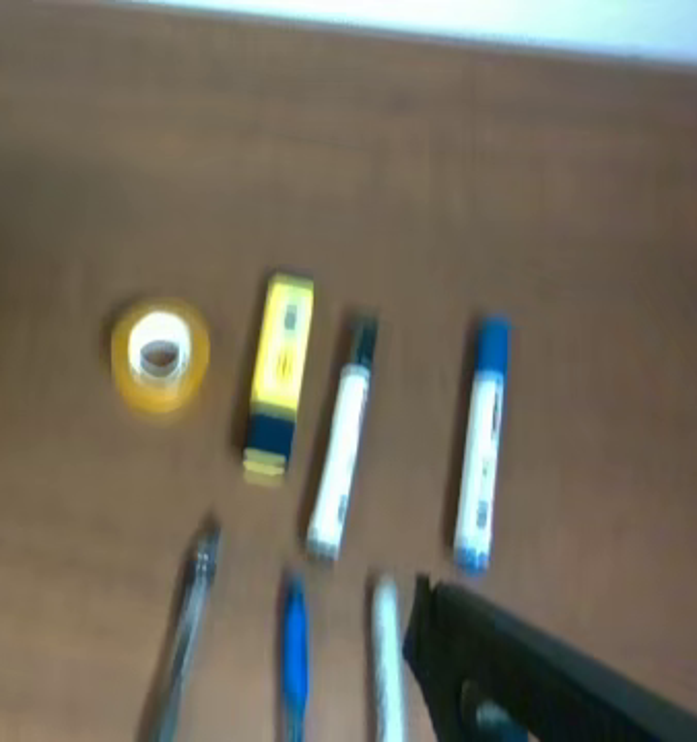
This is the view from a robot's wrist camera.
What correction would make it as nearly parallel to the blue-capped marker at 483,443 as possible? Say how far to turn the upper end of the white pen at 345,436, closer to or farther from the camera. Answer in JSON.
{"turn": "closer", "degrees": 1}
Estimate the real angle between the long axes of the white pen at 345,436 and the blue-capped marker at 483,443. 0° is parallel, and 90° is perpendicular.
1 degree
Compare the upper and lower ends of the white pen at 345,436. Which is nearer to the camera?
lower
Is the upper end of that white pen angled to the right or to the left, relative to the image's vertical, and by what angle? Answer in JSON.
{"direction": "right", "degrees": 11}
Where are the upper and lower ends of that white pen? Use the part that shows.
368,316 and 321,556
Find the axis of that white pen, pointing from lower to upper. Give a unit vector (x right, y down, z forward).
x=0.16, y=-0.87, z=0.46
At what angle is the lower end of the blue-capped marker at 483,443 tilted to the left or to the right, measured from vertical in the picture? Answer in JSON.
{"direction": "left", "degrees": 7}
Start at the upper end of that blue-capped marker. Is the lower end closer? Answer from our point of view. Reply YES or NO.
YES
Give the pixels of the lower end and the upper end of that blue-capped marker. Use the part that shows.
468,570 and 497,318
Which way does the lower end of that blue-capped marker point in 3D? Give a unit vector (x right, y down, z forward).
x=-0.17, y=0.88, z=-0.45
